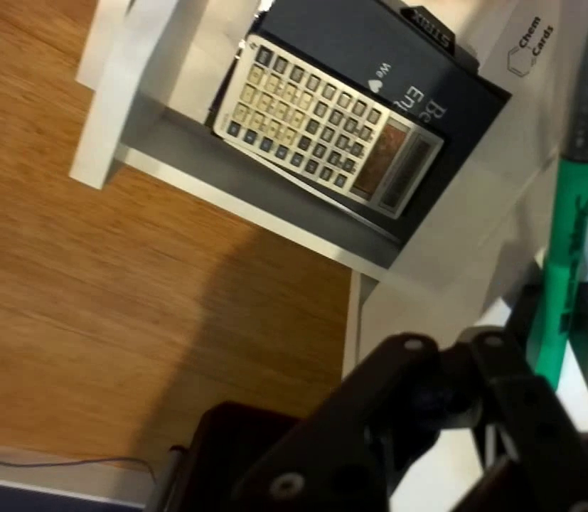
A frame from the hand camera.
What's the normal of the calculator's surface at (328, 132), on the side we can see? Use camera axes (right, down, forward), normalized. [-0.14, 0.54, -0.83]
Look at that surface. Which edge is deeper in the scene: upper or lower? lower
